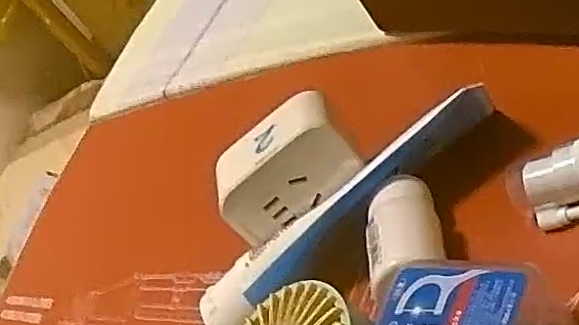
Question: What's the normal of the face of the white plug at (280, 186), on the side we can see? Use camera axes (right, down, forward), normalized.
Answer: x=0.10, y=0.48, z=-0.87

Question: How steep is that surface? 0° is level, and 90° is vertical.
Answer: 85°

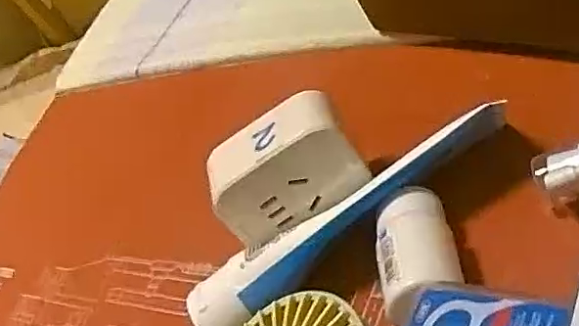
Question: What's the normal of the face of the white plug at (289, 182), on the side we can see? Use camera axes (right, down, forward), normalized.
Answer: x=0.14, y=0.53, z=-0.84

